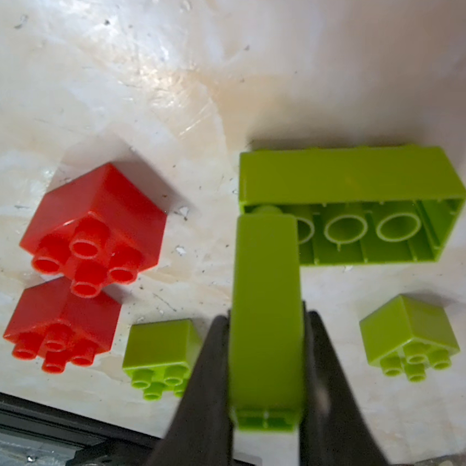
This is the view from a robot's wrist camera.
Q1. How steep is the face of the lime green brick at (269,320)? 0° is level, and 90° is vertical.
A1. 84 degrees

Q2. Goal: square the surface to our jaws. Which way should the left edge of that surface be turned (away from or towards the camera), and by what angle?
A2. turn it away from the camera by 2 degrees

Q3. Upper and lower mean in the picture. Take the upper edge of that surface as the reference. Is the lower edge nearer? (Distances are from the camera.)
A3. yes

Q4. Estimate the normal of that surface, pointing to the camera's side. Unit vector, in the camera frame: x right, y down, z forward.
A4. [-0.02, -0.50, -0.87]

